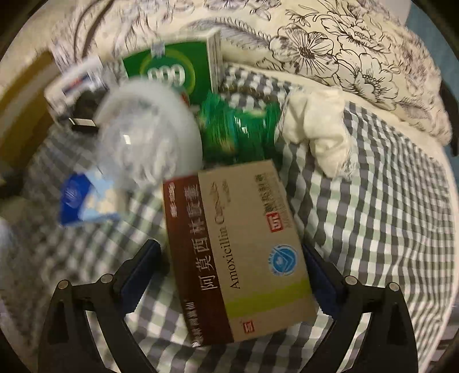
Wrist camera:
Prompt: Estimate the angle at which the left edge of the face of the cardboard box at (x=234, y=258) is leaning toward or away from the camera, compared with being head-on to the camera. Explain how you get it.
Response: Normal (right, down, forward): x=0.00, y=-0.42, z=-0.91
Result: Toward by 1 degree.

